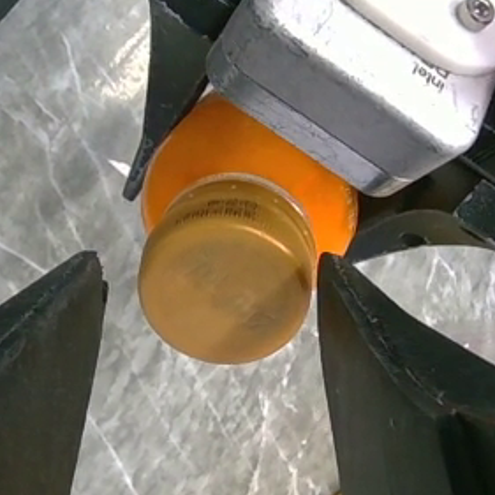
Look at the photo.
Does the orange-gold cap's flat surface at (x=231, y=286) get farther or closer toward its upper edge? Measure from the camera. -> Closer.
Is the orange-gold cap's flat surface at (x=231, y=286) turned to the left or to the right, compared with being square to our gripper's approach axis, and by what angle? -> Left by 8 degrees.
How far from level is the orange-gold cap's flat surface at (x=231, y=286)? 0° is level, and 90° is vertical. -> 34 degrees.
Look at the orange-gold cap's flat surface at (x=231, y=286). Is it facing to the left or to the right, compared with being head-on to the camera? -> Left.
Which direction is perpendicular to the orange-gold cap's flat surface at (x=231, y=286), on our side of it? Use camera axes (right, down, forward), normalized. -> x=-0.12, y=0.50, z=-0.86
